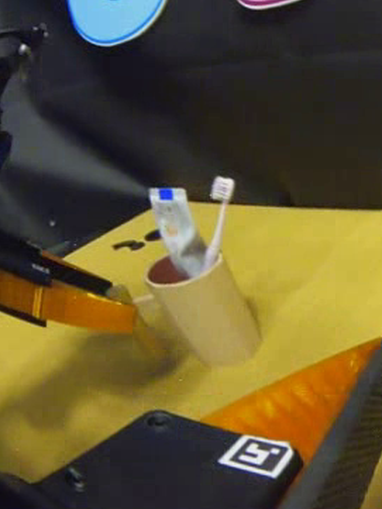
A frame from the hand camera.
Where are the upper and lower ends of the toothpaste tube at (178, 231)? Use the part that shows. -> (163, 186) and (195, 275)
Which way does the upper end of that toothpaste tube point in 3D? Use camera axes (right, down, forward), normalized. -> x=-0.30, y=-0.90, z=-0.31
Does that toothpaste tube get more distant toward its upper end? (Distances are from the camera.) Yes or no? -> no
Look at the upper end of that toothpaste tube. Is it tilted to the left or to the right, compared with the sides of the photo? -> left
